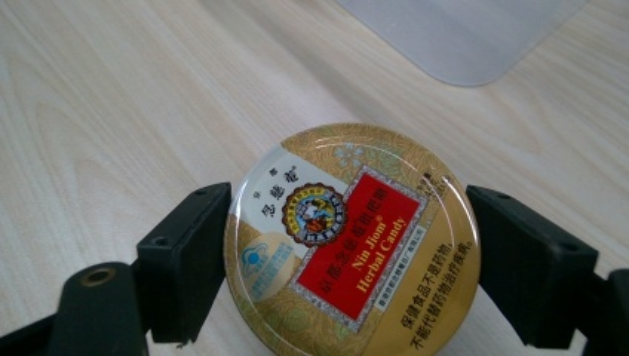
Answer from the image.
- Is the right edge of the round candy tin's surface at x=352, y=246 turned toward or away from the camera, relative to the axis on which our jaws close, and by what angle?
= 1 degree toward the camera
